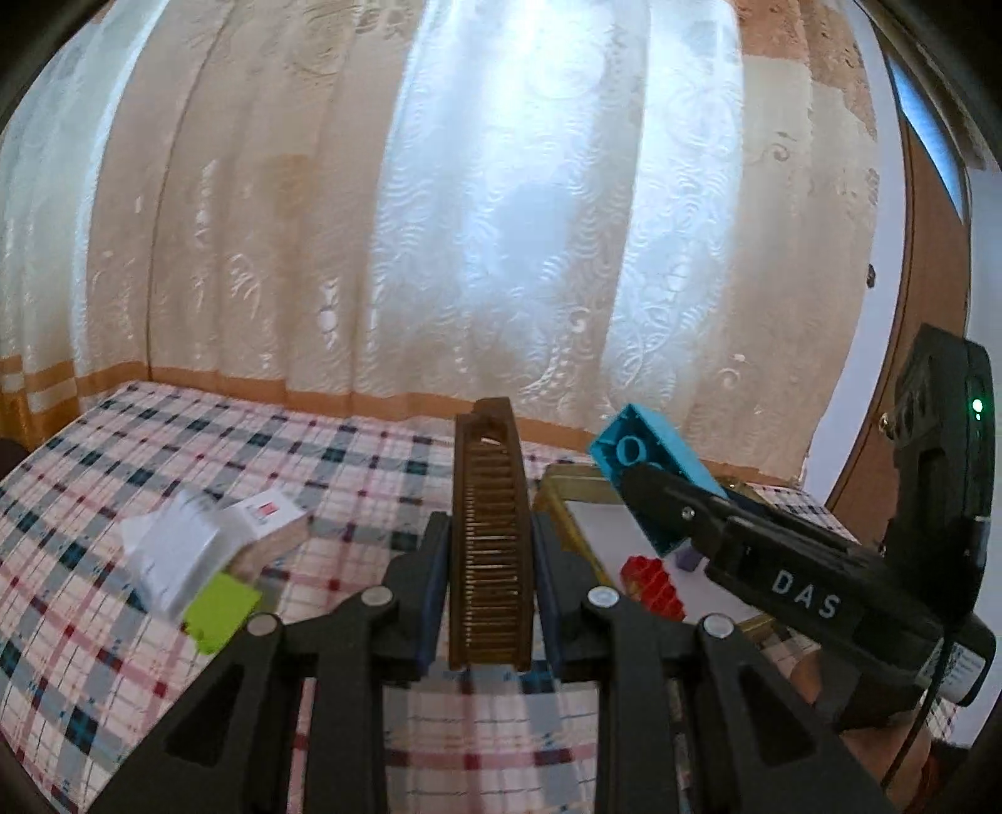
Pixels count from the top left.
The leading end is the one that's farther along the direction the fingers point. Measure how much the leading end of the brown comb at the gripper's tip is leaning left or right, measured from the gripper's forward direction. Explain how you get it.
Ends: upper (486, 398); lower (497, 672)
Axis, lower to upper (right, down, forward): x=-0.05, y=-0.73, z=0.68
Fingers: x=-0.04, y=-0.21, z=0.98
Result: Left by 2 degrees.
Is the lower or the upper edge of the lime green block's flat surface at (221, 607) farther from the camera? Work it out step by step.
Normal (right, down, forward): x=0.24, y=-0.90, z=-0.36
Result: The upper edge.
